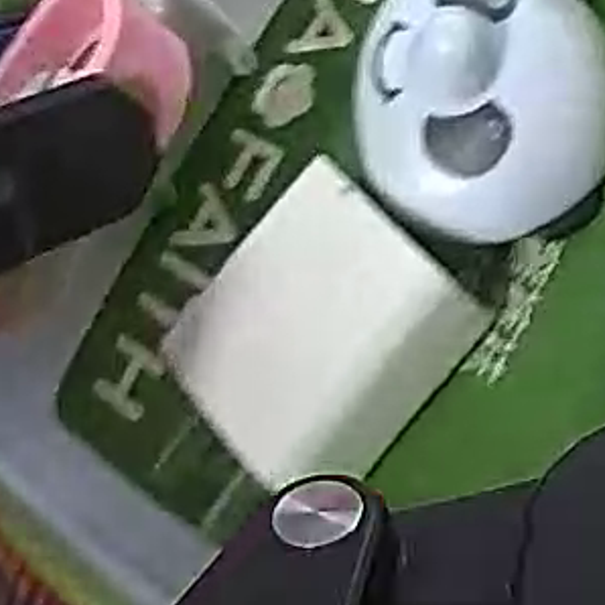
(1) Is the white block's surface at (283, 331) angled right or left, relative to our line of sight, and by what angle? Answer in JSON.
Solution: {"direction": "left", "degrees": 33}
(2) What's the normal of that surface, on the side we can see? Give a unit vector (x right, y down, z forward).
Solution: (-0.51, -0.35, -0.79)
